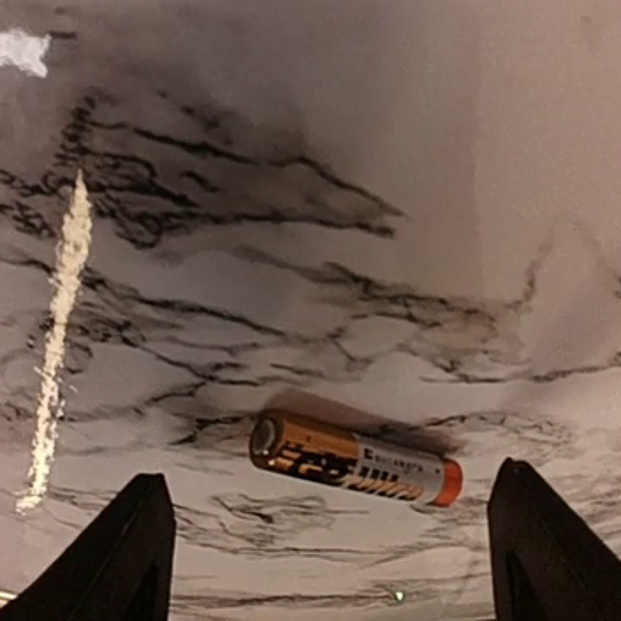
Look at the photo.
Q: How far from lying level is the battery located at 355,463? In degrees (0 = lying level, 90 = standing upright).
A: 1 degree
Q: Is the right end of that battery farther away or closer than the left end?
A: farther away
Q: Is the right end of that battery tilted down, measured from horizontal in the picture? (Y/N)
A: Y
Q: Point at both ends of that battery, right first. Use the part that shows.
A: 461,486 and 251,434
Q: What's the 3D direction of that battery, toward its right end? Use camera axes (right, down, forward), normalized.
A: (0.81, 0.34, 0.47)
